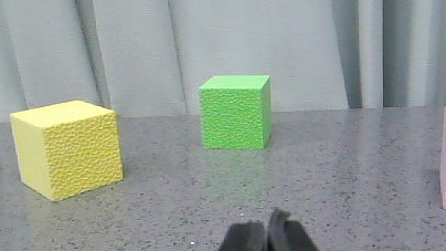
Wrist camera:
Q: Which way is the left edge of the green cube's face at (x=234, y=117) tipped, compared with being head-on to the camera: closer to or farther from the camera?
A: farther from the camera
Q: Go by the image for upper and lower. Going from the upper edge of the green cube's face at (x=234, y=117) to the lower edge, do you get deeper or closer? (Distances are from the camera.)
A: deeper
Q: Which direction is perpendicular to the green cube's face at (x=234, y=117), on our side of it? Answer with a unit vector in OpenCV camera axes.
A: x=-0.20, y=0.29, z=-0.93
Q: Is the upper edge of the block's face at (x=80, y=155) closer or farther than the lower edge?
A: closer
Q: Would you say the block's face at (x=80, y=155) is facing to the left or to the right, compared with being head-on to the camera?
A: to the right
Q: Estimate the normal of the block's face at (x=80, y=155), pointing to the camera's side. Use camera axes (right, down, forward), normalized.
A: x=0.63, y=0.18, z=-0.75
